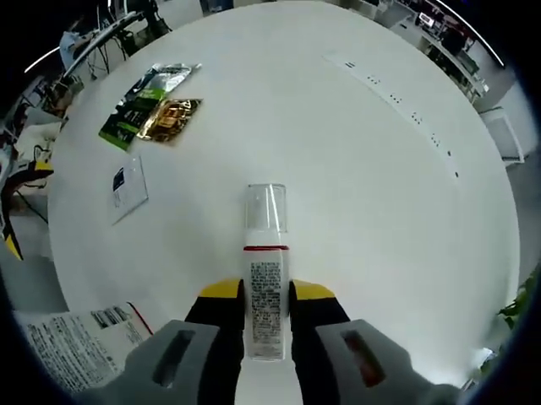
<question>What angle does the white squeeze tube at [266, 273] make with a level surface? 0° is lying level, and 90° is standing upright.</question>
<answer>4°</answer>
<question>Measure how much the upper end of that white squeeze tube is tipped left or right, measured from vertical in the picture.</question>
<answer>1° left</answer>
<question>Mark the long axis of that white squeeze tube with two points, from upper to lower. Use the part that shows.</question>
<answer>[264, 184] and [267, 360]</answer>
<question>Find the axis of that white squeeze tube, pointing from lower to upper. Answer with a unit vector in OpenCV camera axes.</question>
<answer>x=-0.02, y=-0.95, z=0.31</answer>
